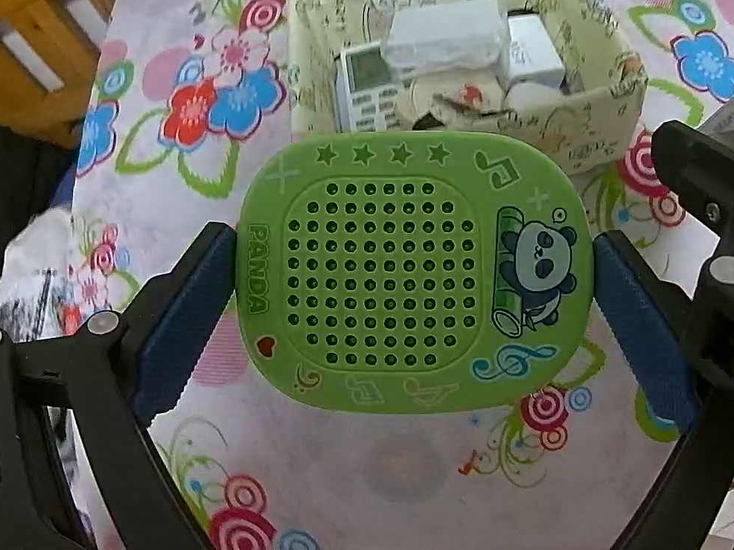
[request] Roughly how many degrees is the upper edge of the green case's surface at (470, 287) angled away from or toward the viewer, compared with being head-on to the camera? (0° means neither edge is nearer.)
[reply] 3° toward the viewer
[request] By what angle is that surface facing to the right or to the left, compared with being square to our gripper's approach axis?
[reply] 1° to the left
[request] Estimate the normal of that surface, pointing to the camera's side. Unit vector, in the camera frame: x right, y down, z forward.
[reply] x=-0.10, y=0.03, z=-0.99
